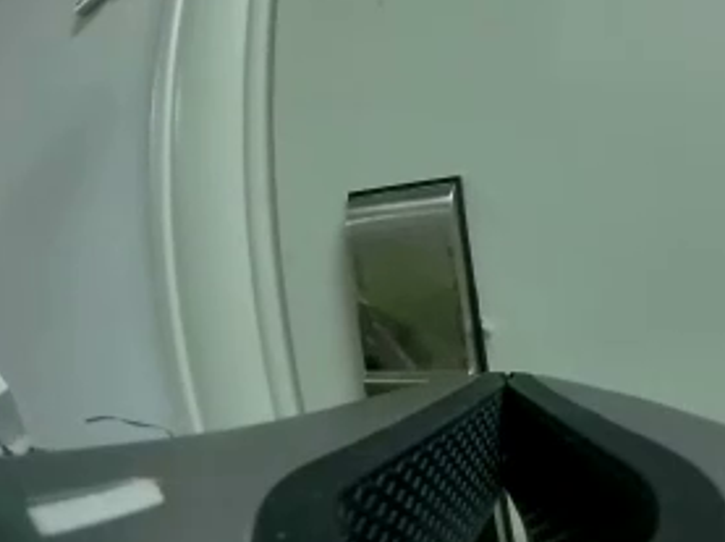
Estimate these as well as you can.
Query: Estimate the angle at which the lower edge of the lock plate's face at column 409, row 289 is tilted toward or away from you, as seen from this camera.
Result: 8° away.
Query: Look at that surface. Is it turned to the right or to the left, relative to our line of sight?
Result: Left.
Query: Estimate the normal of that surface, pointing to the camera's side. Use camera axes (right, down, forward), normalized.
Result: x=-0.53, y=0.08, z=-0.85
